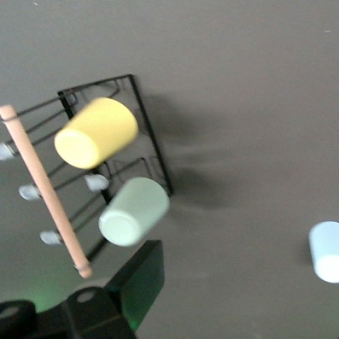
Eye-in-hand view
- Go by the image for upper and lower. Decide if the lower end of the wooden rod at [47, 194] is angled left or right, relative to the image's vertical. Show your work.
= Ends: lower [89, 277]; upper [4, 105]
Result: Right
